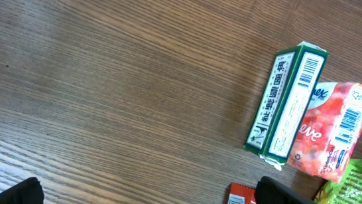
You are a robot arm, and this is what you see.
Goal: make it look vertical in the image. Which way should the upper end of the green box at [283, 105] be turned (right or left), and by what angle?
Turn it left by 20°

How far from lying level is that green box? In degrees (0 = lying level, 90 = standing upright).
1°

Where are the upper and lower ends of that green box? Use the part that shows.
[306, 42] and [262, 162]

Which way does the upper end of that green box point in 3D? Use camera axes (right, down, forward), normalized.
x=0.30, y=-0.95, z=0.00

